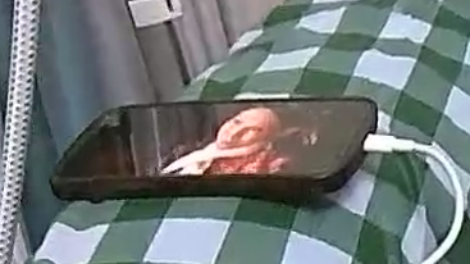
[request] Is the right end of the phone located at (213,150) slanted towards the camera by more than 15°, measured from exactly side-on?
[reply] yes
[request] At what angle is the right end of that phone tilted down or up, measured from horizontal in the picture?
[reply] up by 2°
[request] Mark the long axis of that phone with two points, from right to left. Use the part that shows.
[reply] (376,147) and (51,161)
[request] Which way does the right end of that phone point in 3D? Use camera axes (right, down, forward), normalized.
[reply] [0.93, -0.01, -0.37]
